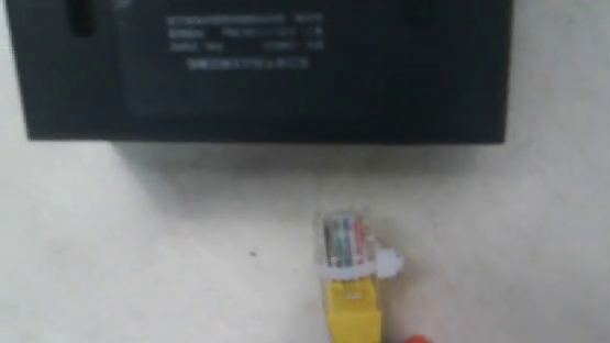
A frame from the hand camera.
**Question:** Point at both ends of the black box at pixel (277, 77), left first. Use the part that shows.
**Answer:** (15, 71) and (509, 81)

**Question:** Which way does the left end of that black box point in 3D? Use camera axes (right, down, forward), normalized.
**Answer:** (-0.98, -0.03, 0.18)

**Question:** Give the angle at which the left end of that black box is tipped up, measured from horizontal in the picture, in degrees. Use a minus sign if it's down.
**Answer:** 1

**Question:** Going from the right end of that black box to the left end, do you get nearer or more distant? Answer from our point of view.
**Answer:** More distant

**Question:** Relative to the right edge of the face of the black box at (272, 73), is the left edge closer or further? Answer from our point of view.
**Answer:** Further

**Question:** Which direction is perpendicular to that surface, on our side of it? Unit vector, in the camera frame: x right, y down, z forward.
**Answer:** (-0.19, 0.18, -0.97)

